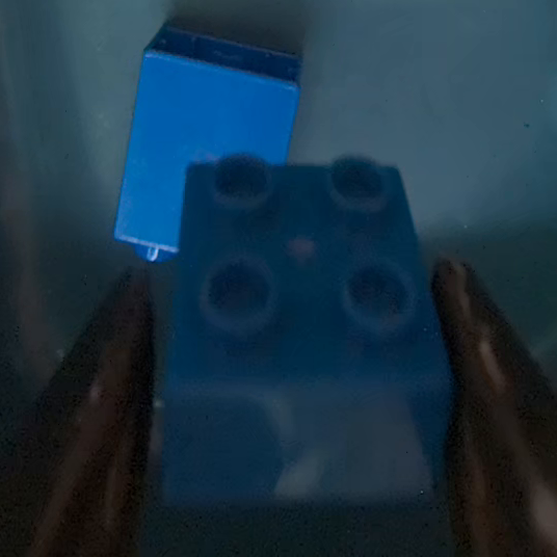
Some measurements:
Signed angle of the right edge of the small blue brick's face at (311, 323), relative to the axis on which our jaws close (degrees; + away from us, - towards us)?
3
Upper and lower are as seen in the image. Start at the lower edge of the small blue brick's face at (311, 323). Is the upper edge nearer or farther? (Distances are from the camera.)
farther
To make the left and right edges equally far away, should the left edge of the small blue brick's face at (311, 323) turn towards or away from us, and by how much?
turn it 5 degrees away from us
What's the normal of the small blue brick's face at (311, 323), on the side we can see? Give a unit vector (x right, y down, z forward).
(0.05, -0.57, -0.82)
